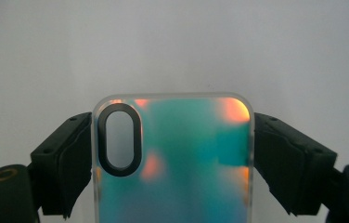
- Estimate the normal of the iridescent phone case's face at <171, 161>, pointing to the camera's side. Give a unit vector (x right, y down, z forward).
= (0.14, 0.06, -0.99)
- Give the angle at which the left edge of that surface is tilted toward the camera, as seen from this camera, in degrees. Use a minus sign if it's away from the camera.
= 8
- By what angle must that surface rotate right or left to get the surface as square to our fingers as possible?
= Turn it left by 2 degrees.
